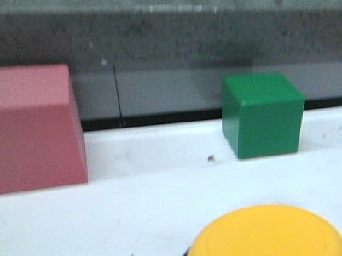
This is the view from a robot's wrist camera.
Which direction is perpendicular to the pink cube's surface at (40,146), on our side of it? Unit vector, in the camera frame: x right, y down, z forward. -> x=0.16, y=0.50, z=-0.85
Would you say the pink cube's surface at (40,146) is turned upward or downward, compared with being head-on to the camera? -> Down
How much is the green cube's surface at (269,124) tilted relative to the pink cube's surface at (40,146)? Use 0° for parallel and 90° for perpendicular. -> 3°
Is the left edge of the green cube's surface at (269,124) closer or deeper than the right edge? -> Closer
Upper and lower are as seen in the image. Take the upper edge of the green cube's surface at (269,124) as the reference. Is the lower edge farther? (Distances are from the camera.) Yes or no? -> Yes
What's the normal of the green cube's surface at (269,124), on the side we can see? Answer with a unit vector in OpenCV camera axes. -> x=0.13, y=0.48, z=-0.87
